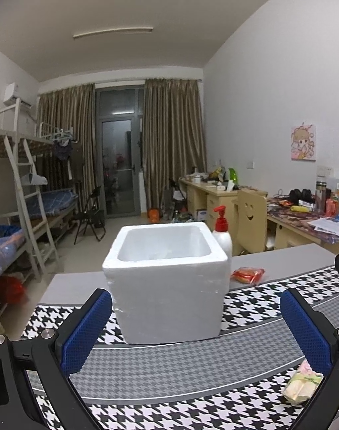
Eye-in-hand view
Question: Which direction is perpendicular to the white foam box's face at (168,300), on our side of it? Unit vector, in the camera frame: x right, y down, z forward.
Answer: (0.04, 0.26, -0.97)

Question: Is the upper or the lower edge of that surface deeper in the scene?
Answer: the lower edge

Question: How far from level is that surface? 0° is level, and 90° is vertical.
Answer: 90 degrees

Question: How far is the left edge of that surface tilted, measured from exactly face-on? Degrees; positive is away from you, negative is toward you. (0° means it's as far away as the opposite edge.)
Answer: -3

